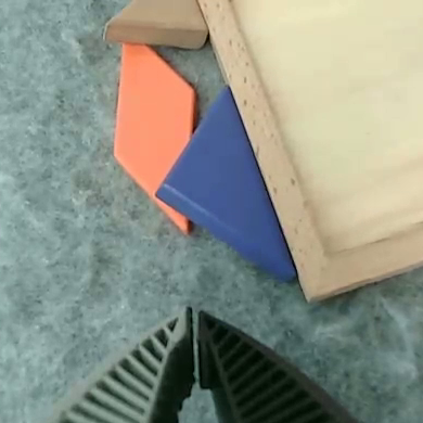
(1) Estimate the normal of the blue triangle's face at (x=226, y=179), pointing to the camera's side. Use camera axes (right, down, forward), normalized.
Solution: x=-0.04, y=-0.28, z=-0.96
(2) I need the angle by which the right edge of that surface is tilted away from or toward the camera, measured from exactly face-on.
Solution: 1 deg toward.
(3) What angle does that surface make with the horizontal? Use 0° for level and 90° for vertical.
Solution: 2 deg.
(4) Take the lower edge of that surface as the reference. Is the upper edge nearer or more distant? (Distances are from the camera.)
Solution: More distant.
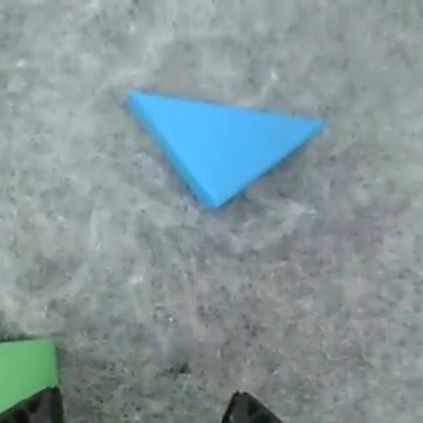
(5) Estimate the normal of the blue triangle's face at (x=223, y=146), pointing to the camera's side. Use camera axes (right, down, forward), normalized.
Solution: x=0.24, y=-0.19, z=-0.95
